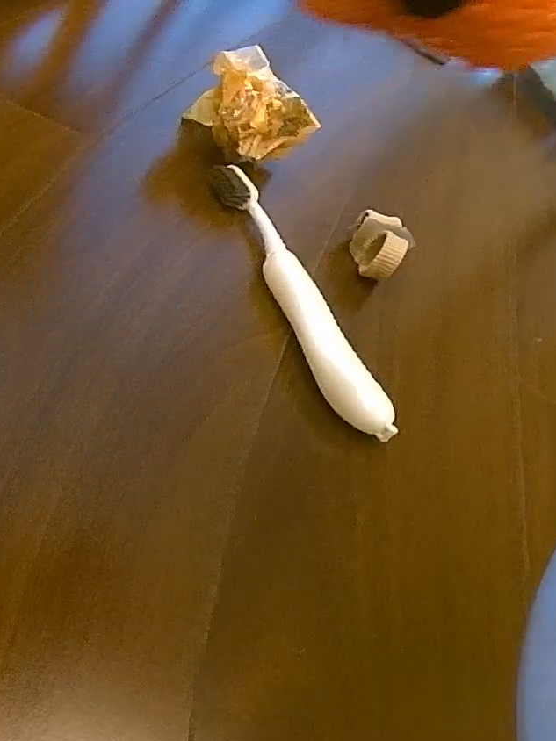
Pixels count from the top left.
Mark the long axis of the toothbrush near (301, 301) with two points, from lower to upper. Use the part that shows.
(381, 445) and (228, 159)
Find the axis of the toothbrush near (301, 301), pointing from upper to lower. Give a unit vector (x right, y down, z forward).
x=0.42, y=0.77, z=-0.48
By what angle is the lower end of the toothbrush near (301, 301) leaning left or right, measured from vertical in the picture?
28° right
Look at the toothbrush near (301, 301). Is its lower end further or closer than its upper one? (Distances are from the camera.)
Closer
